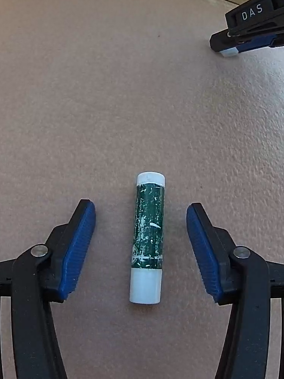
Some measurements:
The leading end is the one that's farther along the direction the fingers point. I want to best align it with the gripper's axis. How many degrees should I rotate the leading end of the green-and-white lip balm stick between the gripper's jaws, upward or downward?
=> Turn it 48° down
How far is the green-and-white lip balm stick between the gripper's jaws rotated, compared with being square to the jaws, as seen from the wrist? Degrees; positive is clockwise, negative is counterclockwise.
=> 5
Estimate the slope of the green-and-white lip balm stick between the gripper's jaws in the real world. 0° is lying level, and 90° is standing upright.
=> 3°
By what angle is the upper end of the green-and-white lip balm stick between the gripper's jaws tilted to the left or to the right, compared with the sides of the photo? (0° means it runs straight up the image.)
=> 4° right
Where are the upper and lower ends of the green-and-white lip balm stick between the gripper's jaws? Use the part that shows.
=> [151, 172] and [143, 303]
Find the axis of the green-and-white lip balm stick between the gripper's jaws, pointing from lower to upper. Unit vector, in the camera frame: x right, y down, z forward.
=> [0.06, -0.96, 0.28]
